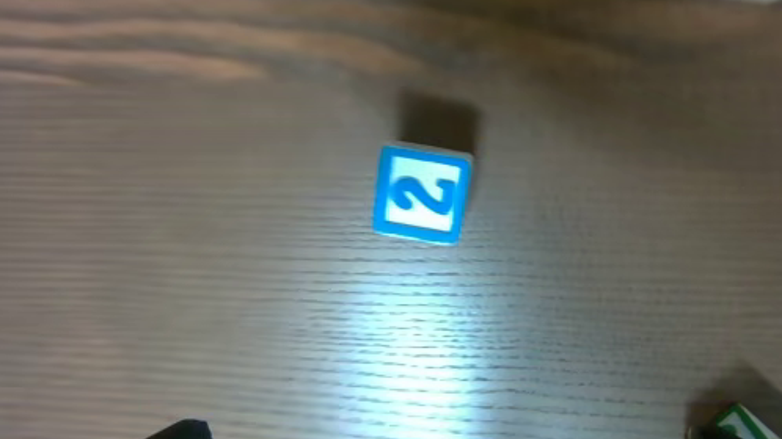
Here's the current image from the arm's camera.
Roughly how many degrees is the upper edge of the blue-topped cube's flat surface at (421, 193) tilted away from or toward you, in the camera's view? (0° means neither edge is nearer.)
Toward by 9°

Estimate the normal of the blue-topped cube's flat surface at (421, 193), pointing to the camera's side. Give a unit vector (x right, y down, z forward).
x=-0.14, y=0.20, z=-0.97

